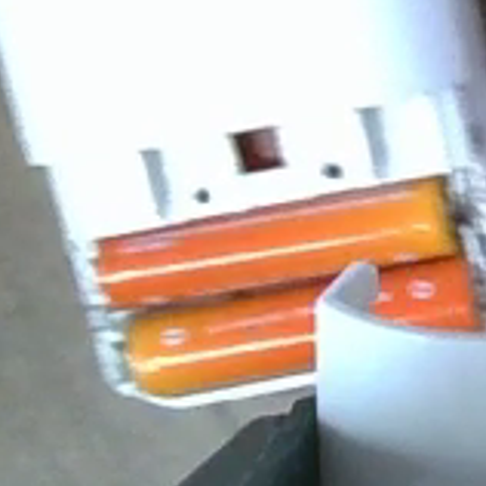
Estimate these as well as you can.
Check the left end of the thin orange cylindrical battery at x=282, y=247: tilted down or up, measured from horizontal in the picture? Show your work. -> Ends: left x=96, y=281; right x=452, y=216
Result: Down.
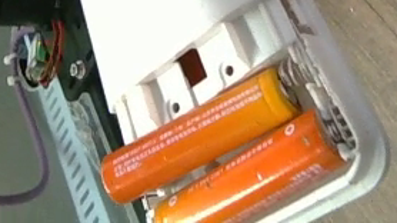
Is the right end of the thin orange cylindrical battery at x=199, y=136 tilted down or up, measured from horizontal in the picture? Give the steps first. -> Ends: right x=287, y=88; left x=106, y=187
Result: Up.
